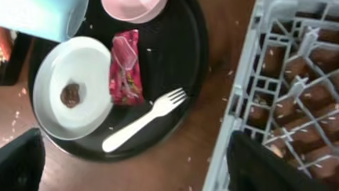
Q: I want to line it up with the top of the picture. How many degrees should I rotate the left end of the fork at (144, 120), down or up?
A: turn it 35 degrees up
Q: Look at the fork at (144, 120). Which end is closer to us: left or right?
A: right
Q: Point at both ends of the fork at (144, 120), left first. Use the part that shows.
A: (103, 149) and (184, 91)
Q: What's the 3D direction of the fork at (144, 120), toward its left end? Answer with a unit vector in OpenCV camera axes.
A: (-0.79, 0.57, 0.21)
